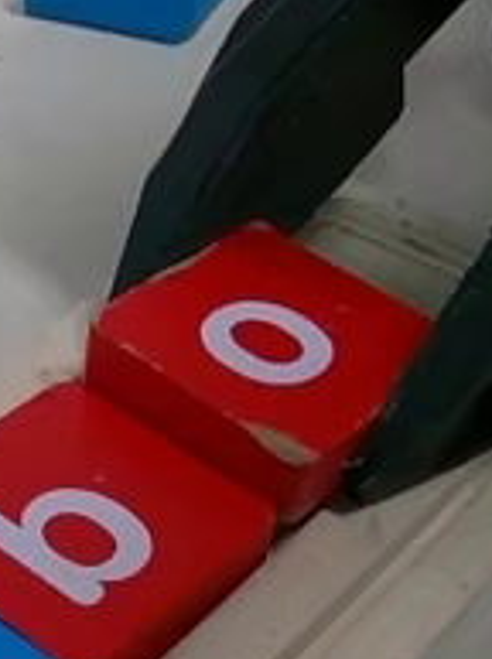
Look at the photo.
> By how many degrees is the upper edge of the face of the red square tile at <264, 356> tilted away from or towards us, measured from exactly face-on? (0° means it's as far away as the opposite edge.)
51° away
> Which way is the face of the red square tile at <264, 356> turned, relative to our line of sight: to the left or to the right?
Right
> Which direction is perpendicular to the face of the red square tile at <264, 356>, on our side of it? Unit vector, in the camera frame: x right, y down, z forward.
x=0.17, y=-0.77, z=-0.61
